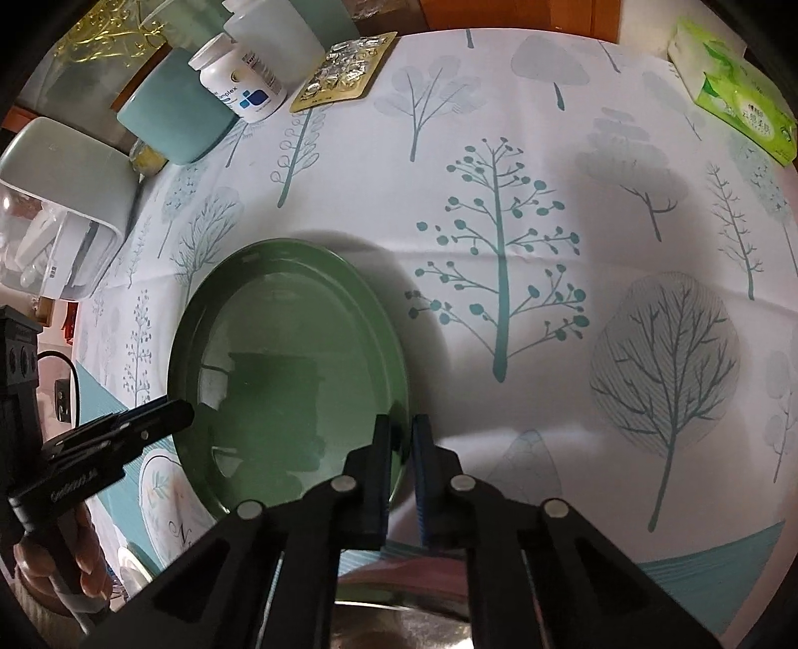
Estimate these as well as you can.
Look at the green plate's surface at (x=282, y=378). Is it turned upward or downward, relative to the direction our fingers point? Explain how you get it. Normal (right, down, forward): [-0.31, -0.16, -0.94]
Fingers: [0.00, -0.19, 0.98]
Result: Up
